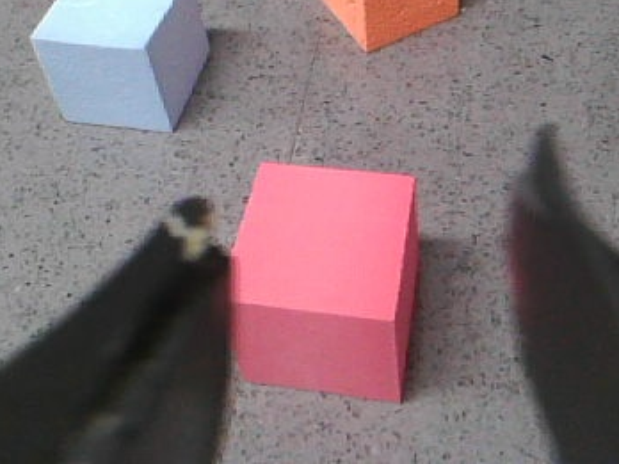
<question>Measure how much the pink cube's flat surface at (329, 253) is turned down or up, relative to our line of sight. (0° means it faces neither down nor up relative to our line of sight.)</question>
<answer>33° up</answer>
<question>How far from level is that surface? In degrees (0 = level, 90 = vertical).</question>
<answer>1°</answer>
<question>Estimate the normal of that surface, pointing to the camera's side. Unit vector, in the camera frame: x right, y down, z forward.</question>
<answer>(-0.10, -0.56, -0.82)</answer>
